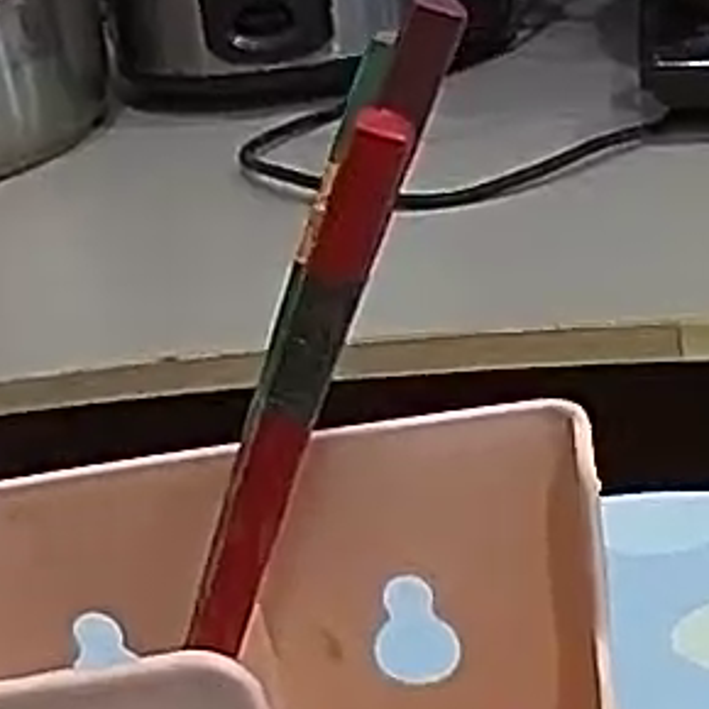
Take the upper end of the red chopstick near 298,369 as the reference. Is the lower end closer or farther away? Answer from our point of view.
farther away
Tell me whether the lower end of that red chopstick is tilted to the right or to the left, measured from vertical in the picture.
left
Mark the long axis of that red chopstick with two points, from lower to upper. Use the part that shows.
209,651 and 395,91
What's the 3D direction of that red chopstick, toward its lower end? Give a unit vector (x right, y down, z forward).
(-0.28, 0.81, 0.51)
